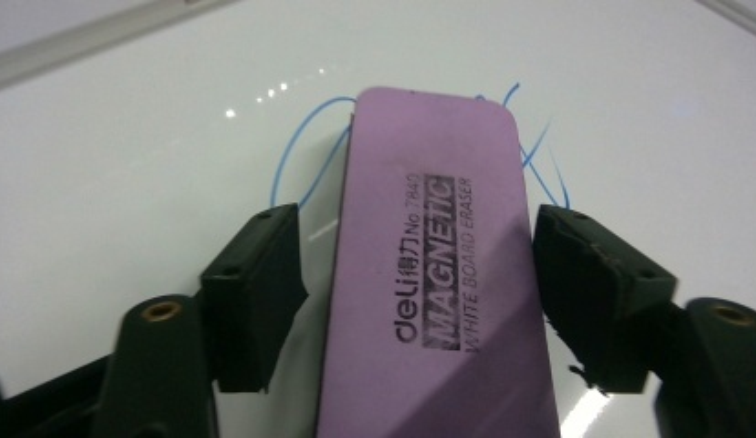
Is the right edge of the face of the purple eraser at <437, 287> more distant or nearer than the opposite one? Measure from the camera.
More distant.
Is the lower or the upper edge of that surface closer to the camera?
Lower.
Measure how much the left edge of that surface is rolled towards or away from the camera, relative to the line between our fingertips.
5 deg towards.
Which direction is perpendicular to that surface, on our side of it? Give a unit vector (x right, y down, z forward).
(0.09, -0.47, -0.88)
